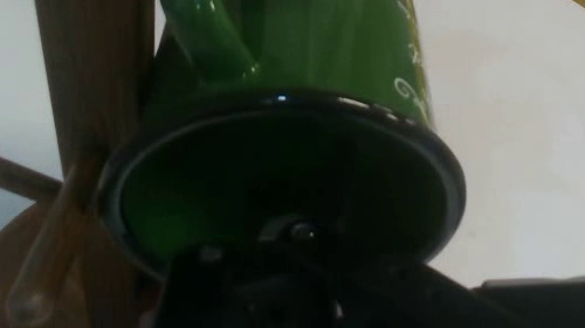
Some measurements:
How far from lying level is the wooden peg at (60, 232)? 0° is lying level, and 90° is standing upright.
30 deg

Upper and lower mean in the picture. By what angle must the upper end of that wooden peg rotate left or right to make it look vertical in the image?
turn it 21 deg left

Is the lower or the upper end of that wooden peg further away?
upper

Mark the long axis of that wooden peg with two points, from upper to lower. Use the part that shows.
(93, 145) and (25, 327)

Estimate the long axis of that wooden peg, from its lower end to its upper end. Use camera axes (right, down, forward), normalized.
[-0.08, -0.51, 0.86]

